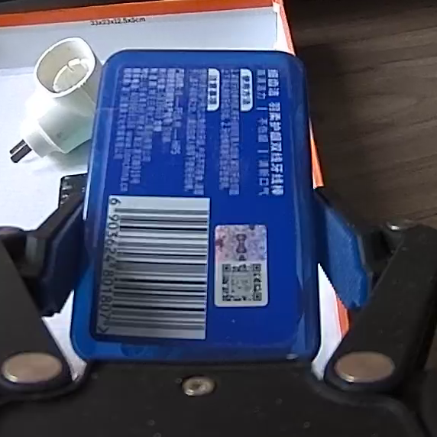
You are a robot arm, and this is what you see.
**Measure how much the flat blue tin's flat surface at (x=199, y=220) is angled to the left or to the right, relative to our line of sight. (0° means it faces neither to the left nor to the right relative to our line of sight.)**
2 deg left

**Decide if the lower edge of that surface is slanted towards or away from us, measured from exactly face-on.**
towards

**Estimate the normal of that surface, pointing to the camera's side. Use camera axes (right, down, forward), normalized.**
(0.00, -0.35, -0.94)

